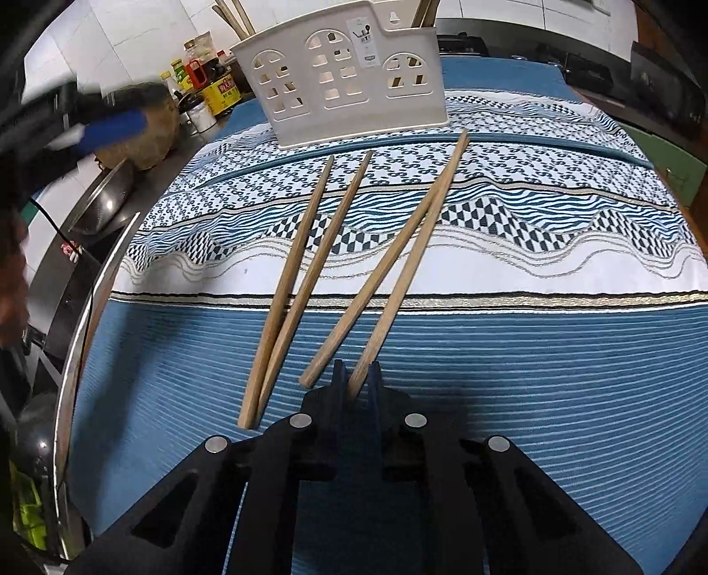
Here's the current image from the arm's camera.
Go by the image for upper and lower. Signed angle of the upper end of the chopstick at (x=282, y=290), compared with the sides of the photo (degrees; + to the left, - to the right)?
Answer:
-18
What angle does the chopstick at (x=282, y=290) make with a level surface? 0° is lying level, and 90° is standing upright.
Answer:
2 degrees
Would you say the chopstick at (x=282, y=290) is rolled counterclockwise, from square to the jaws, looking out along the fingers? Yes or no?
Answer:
no
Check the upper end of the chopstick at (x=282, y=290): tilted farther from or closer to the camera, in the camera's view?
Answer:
farther from the camera
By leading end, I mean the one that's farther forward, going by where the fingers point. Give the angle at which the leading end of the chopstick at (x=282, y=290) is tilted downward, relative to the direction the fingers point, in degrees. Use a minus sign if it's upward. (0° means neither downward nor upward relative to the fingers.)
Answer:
-47
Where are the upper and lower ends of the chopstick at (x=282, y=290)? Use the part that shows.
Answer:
(x=334, y=156) and (x=244, y=428)
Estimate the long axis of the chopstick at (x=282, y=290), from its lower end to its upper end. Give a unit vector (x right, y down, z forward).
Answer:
[0.16, -0.84, 0.52]
